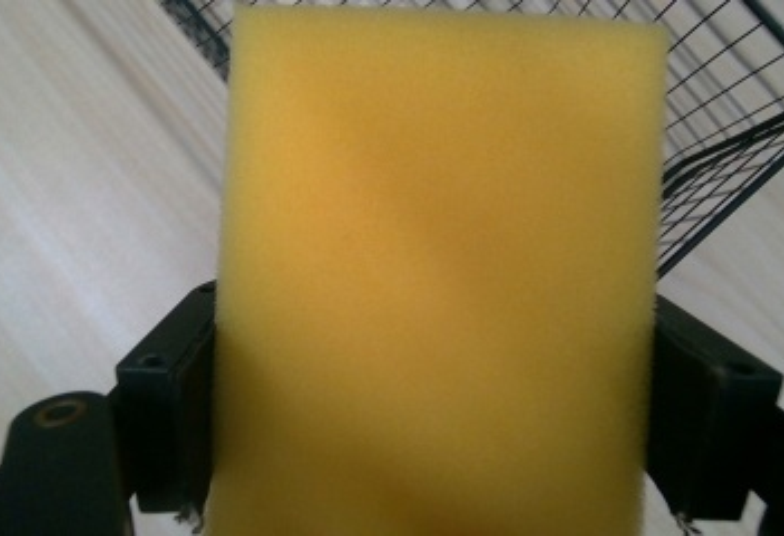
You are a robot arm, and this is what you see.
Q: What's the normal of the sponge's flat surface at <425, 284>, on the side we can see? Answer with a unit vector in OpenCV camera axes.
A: (0.04, 0.09, -1.00)
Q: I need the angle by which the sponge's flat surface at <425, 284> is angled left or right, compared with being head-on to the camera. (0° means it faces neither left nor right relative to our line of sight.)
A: 6° right.
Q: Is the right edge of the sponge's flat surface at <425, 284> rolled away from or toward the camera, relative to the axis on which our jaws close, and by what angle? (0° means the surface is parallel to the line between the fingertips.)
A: 1° toward the camera.
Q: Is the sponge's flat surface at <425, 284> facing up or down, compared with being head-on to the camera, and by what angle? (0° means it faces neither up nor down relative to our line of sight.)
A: 7° down.
